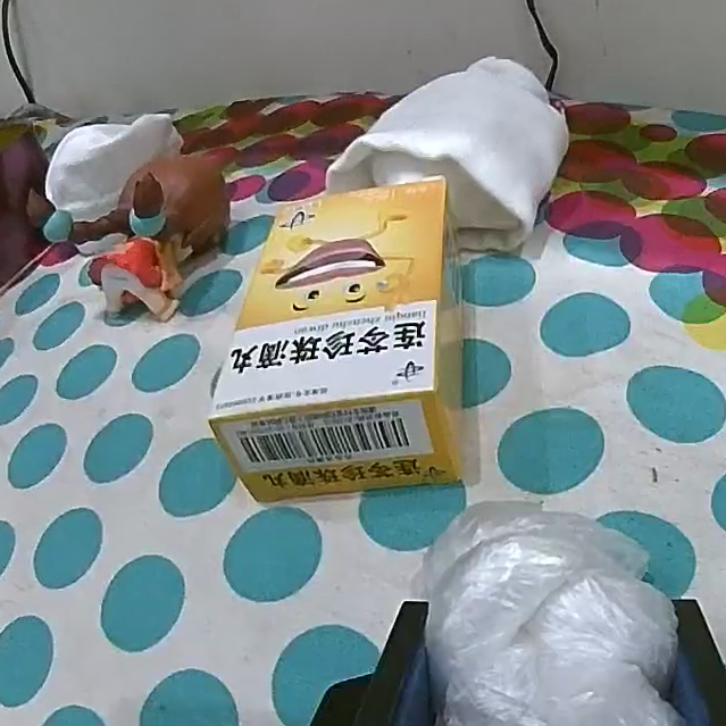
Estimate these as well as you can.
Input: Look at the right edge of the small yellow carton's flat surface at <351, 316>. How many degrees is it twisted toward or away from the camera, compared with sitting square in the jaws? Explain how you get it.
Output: Normal (right, down, forward): [-0.25, -0.71, -0.65]
Line between the fingertips: [0.97, -0.01, -0.26]
Result: toward by 4°
